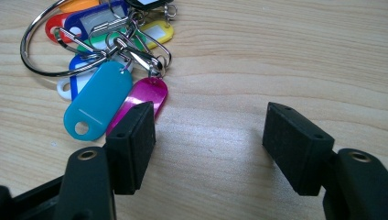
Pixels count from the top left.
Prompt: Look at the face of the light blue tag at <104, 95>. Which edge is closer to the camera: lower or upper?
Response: Lower.

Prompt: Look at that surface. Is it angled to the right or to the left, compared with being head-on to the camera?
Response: Right.

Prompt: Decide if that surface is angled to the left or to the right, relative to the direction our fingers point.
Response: Right.

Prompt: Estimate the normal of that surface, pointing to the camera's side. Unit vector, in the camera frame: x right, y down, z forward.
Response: (0.59, -0.14, -0.80)

